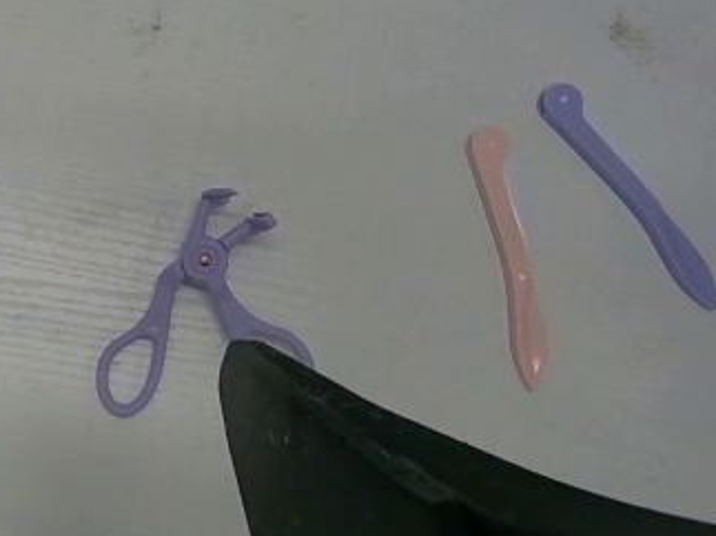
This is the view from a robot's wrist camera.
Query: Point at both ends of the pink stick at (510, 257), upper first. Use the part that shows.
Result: (480, 128) and (541, 390)
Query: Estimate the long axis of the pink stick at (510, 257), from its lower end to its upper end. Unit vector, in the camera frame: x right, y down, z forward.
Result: (-0.19, -0.98, 0.07)
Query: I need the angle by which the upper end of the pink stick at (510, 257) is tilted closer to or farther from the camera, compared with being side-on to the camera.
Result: farther by 3 degrees
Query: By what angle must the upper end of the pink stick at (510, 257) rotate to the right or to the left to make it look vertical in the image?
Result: turn it right by 13 degrees
